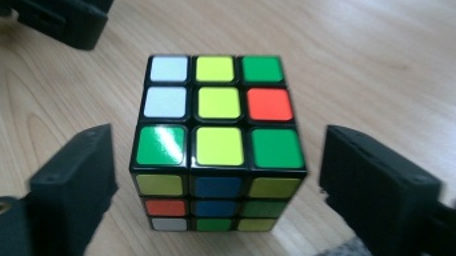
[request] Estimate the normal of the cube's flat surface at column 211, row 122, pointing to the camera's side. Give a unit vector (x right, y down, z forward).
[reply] [0.10, -0.59, -0.80]
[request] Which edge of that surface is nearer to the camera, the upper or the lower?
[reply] Lower
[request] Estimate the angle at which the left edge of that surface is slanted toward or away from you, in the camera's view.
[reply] 4 degrees toward
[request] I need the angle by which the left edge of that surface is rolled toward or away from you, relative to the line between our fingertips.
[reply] 0 degrees
